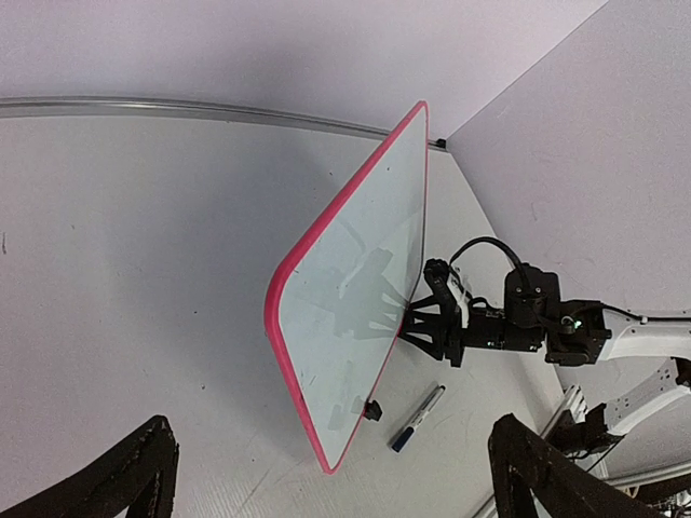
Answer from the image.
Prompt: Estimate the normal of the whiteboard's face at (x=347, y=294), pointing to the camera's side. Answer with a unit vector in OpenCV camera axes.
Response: [0.92, 0.19, -0.35]

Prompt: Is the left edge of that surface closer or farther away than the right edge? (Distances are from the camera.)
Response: closer

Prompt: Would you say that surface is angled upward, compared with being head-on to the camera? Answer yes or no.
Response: no

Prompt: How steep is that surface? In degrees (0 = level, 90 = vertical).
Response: 48°

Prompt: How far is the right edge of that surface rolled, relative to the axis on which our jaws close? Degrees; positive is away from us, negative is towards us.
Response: 66

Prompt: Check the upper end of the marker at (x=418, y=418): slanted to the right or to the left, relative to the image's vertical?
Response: right

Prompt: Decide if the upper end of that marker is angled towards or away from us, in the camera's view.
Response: away

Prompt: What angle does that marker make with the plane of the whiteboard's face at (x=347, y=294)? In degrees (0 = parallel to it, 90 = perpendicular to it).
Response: 13°

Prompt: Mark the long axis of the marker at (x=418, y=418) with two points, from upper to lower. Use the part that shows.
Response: (x=442, y=385) and (x=393, y=449)

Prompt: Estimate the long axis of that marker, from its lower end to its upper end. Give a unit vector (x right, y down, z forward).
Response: [0.60, -0.31, 0.74]

